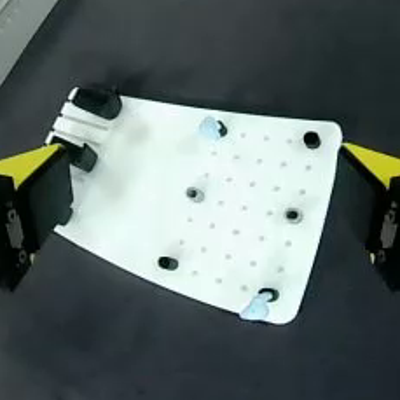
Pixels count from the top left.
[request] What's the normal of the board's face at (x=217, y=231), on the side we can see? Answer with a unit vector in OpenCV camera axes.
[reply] [-0.40, -0.26, -0.88]
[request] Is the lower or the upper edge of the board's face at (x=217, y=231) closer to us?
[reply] the lower edge
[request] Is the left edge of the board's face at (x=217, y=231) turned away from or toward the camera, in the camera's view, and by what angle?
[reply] 21 degrees away from the camera
